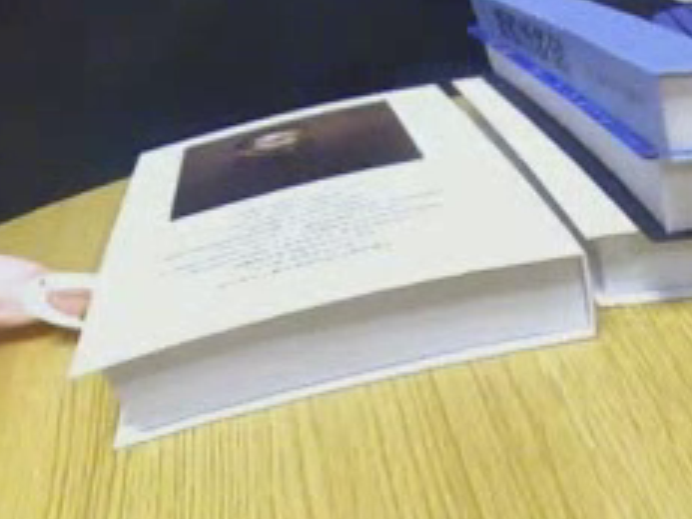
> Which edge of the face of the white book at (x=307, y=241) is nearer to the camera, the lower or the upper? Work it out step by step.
Normal (right, down, forward): (-0.26, -0.87, -0.42)
Result: Lower.
